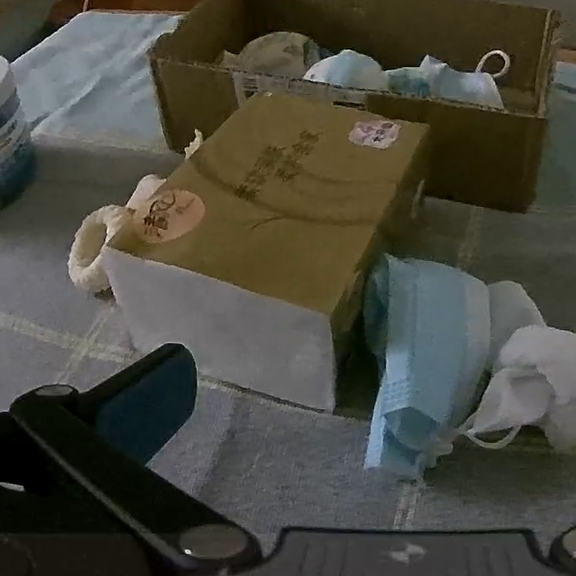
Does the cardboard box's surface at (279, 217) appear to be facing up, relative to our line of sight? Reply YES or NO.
YES
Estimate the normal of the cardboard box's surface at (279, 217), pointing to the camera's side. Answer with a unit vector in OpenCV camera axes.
x=-0.04, y=-0.69, z=-0.72
